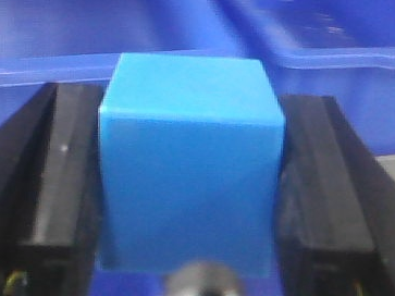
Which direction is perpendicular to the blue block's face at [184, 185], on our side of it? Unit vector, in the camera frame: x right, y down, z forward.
x=0.04, y=0.57, z=-0.82
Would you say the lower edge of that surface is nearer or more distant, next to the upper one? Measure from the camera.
more distant
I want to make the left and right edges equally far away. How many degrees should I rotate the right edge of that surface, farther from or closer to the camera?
turn it closer to the camera by 1 degree
